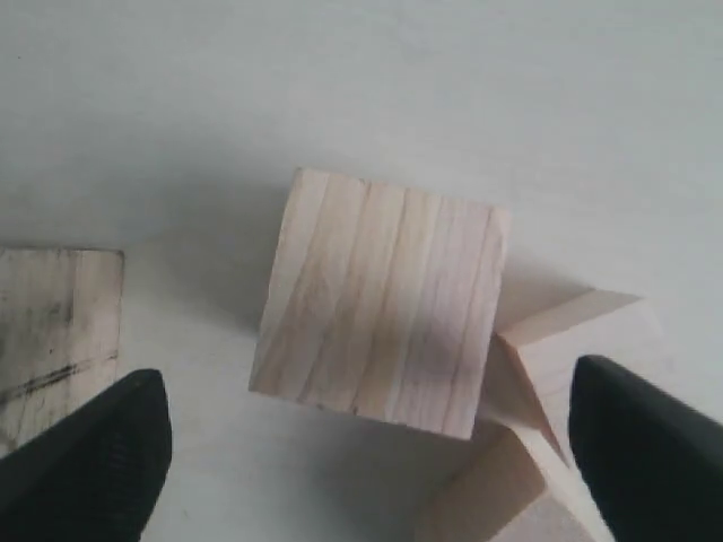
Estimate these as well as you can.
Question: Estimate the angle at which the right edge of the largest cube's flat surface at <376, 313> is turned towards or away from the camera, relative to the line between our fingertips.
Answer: 4° towards the camera

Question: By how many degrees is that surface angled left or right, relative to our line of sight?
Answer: 1° left

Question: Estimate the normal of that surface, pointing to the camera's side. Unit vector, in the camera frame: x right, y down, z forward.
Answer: x=-0.05, y=0.00, z=-1.00

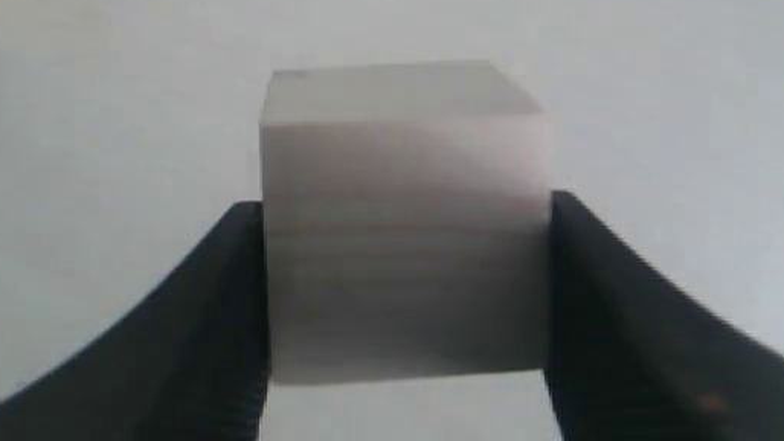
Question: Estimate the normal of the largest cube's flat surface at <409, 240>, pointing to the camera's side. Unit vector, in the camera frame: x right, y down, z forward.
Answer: x=0.08, y=0.31, z=-0.95

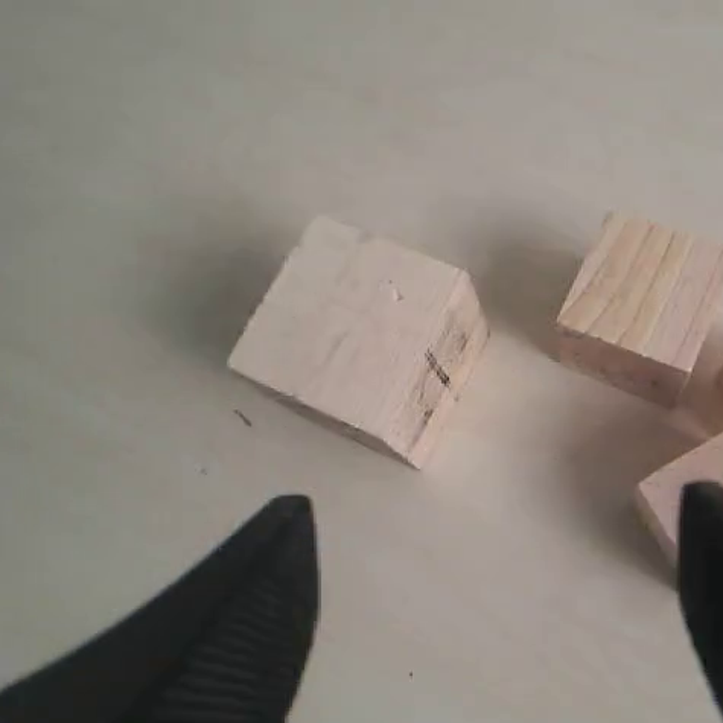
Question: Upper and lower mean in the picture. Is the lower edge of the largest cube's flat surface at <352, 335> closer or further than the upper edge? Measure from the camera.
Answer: closer

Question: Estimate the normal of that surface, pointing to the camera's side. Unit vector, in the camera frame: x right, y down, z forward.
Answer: x=-0.25, y=-0.39, z=-0.89

